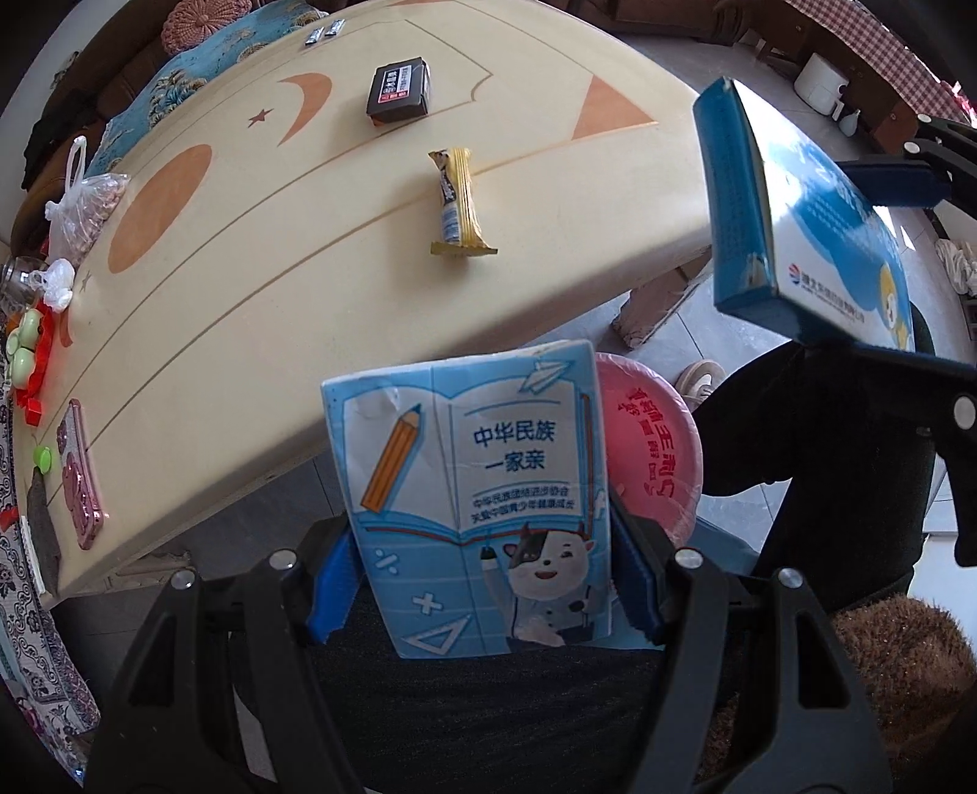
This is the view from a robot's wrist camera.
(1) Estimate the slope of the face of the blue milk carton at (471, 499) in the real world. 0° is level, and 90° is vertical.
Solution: 18 degrees
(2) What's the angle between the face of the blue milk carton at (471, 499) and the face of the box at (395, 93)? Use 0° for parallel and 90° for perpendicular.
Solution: 18 degrees
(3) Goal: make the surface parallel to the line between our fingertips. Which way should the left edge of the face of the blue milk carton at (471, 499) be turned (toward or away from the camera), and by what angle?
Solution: Turn it toward the camera by 1 degree
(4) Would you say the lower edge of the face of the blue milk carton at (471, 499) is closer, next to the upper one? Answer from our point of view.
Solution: No
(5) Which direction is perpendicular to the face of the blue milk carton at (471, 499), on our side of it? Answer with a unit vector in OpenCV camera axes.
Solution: x=-0.01, y=0.10, z=-0.99
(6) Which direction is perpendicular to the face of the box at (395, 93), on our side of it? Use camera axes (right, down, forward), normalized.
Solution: x=-0.06, y=-0.21, z=-0.98
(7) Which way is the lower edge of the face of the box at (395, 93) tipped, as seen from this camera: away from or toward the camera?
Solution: Toward
